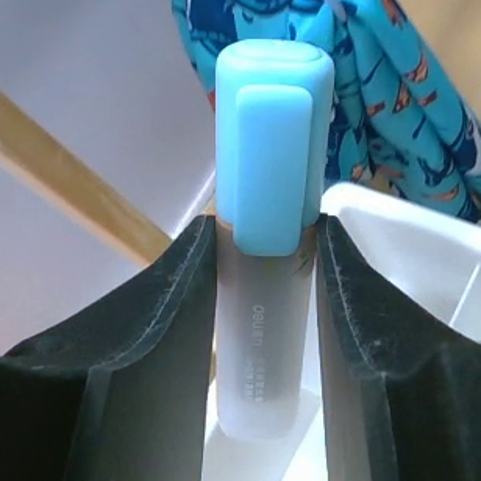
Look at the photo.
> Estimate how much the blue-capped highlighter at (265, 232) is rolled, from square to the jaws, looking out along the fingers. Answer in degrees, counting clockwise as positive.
4
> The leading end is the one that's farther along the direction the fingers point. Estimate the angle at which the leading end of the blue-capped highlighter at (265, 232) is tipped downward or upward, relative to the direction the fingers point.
65° up
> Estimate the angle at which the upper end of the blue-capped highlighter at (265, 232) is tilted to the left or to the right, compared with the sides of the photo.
3° right
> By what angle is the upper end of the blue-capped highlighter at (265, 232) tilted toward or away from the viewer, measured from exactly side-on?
37° toward
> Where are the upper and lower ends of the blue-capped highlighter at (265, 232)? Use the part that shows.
(275, 40) and (255, 440)
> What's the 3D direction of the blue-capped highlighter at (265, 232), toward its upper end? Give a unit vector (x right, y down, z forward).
(0.02, -0.83, -0.56)
